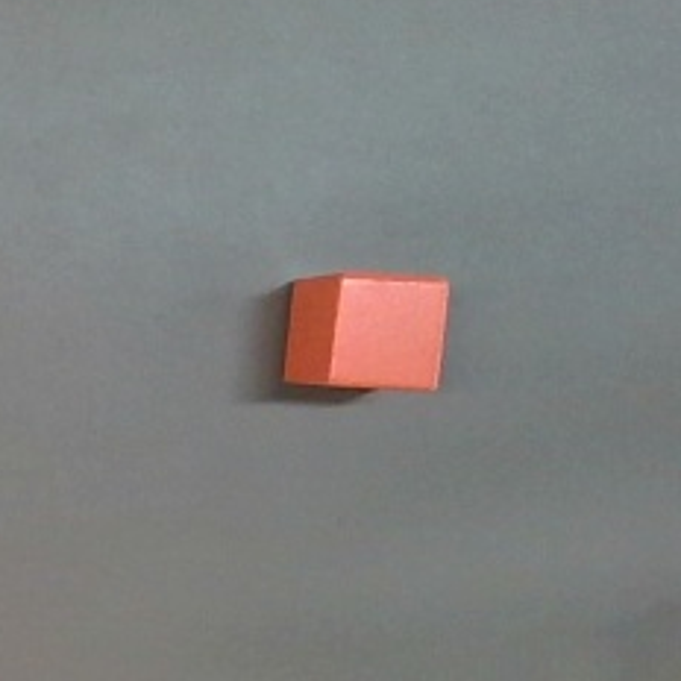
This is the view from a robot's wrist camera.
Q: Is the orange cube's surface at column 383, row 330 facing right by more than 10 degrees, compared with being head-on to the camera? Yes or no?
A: Yes.
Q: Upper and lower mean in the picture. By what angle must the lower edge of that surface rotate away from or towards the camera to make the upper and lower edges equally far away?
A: Turn it away from the camera by 2 degrees.
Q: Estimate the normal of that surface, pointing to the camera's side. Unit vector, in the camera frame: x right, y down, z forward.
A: [0.41, -0.03, -0.91]
